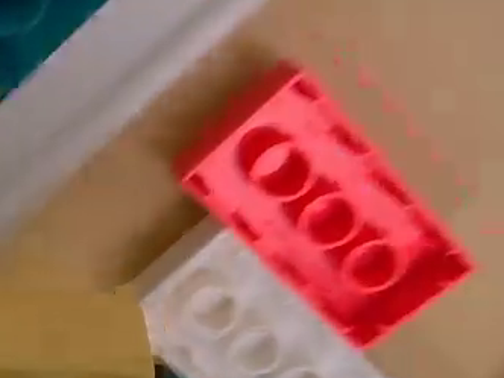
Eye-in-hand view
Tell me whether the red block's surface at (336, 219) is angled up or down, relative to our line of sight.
Down

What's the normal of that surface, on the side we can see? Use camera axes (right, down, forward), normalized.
x=0.33, y=0.34, z=-0.88

